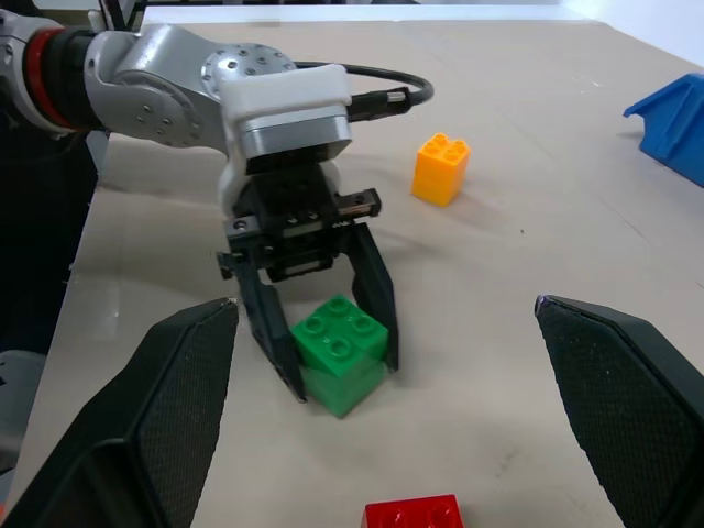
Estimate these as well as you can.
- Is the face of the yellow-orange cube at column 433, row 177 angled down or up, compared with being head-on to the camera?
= down
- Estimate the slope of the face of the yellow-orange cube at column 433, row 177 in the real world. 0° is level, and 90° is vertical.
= 90 degrees
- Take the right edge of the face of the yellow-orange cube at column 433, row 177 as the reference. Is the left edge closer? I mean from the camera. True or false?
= false
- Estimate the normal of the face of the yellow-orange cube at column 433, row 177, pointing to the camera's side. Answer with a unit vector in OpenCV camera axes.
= x=-0.47, y=0.58, z=-0.67
